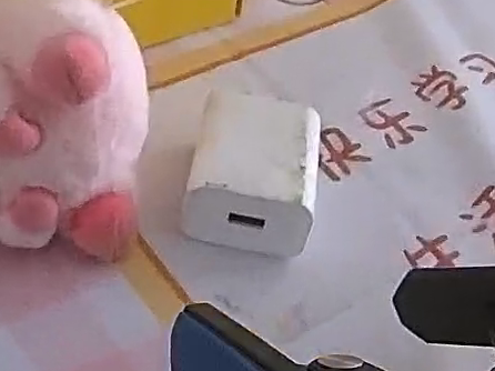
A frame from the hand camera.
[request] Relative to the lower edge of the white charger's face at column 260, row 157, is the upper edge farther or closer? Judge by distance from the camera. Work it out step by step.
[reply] Normal (right, down, forward): x=0.17, y=-0.70, z=-0.69
Result: Farther
